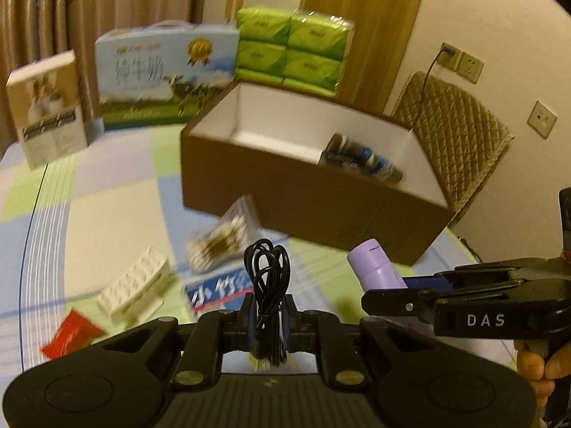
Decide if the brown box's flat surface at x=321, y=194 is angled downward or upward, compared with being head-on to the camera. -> Down.
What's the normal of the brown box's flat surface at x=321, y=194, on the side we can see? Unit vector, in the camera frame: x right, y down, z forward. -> x=-0.16, y=0.67, z=-0.73
